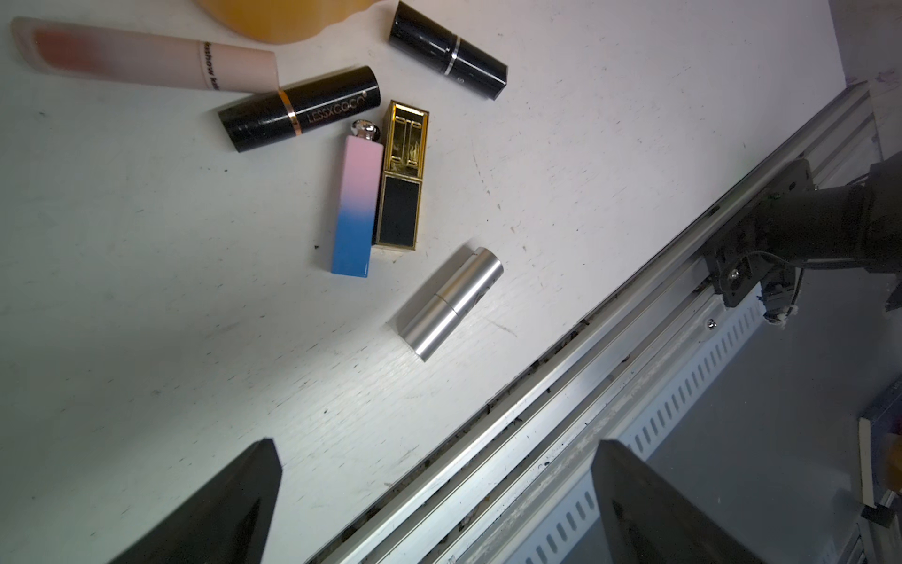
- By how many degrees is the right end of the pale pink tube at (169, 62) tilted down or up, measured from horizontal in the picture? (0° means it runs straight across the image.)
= 6 degrees down
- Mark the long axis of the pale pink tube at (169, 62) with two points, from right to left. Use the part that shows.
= (277, 74) and (16, 45)
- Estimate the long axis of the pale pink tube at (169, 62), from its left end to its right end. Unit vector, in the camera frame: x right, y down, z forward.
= (0.94, -0.07, 0.33)
